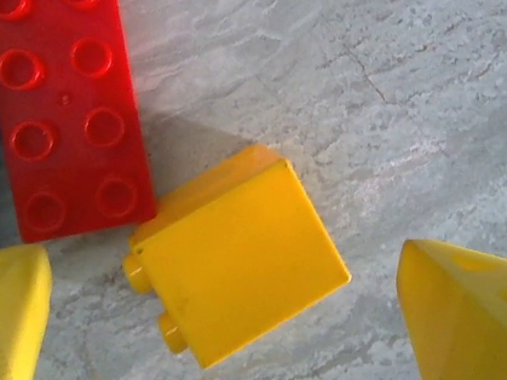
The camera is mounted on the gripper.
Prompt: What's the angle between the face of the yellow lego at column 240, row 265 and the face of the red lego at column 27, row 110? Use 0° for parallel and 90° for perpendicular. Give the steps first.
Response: Normal (right, down, forward): x=0.15, y=0.21, z=-0.97
Other normal: x=0.25, y=0.21, z=-0.95
Result: 6 degrees

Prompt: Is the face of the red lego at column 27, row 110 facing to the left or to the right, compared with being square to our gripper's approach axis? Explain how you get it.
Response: Normal (right, down, forward): x=0.25, y=0.21, z=-0.95
Fingers: x=-0.06, y=-0.61, z=0.79
Result: To the right

